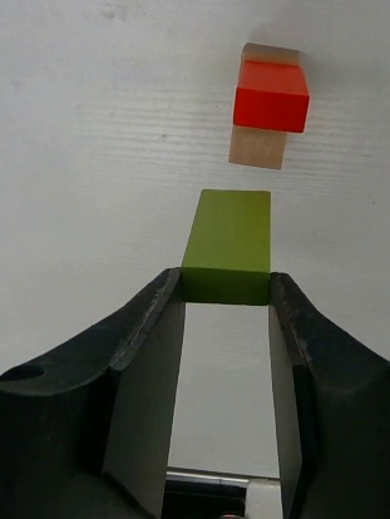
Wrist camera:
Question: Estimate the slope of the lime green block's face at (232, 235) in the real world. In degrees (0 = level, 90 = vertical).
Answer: 90°

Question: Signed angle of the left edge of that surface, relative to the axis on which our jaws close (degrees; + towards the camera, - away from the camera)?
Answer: 2

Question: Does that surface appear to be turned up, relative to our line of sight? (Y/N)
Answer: Y

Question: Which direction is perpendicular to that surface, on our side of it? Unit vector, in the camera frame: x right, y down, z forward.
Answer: [-0.02, -0.83, -0.55]

